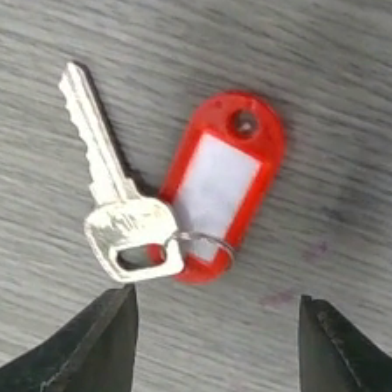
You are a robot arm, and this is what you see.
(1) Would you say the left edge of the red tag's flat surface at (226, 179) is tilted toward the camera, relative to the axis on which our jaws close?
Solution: no
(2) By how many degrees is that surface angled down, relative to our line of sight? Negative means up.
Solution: 21
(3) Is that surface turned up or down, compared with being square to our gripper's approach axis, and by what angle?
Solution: up by 24 deg
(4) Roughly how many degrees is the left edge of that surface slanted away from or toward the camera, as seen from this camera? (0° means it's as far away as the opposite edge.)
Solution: away from the camera by 14 deg
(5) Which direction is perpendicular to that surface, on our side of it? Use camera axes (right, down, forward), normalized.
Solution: (-0.27, 0.38, -0.89)
